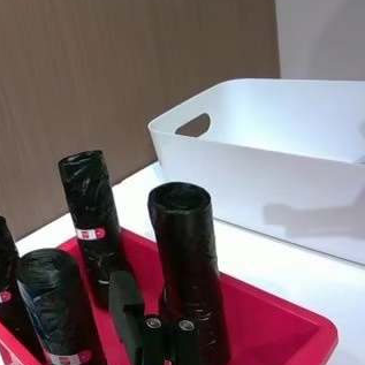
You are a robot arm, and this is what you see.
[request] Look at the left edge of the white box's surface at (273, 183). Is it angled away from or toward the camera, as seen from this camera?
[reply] away from the camera
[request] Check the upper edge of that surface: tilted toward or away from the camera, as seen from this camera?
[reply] toward the camera
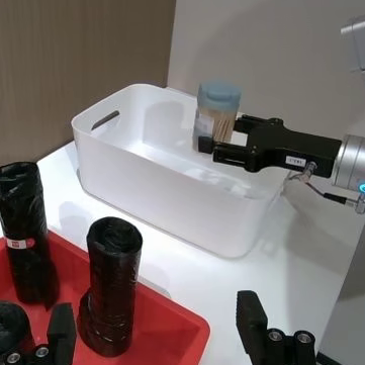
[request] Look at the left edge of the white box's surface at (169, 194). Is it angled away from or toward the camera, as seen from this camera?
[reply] away from the camera
